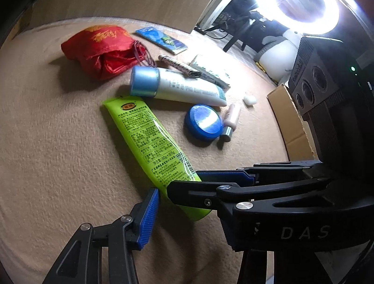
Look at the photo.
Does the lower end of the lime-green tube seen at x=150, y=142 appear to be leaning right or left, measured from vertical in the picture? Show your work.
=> Ends: lower x=187, y=191; upper x=116, y=91
Result: Right.
